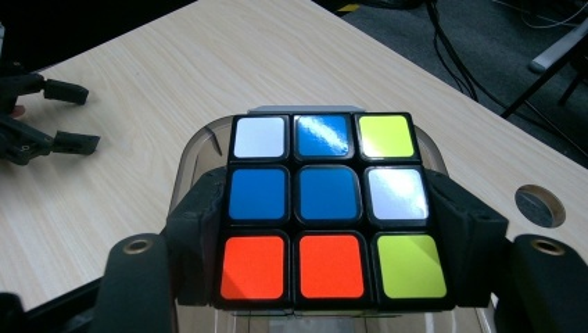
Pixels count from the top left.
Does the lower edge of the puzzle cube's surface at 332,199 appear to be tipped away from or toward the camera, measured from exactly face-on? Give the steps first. Normal (right, down, forward): x=-0.02, y=-0.51, z=-0.86
Result: toward the camera
